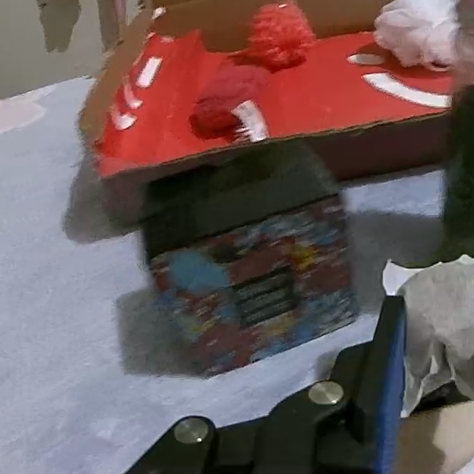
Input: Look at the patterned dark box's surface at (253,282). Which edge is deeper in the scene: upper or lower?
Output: lower
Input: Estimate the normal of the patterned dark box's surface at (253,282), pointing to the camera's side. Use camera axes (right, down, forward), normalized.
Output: [0.23, 0.58, -0.78]
